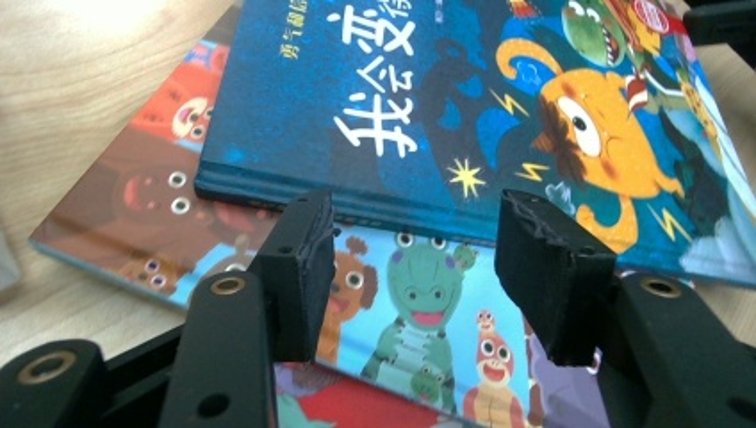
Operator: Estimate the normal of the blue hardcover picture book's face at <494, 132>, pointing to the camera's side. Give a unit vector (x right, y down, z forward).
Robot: [0.30, -0.40, -0.87]
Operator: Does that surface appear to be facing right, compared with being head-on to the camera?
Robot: Yes.
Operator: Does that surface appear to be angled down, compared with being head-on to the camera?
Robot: No.
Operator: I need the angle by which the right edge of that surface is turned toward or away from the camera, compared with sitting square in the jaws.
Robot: Away by 18°.
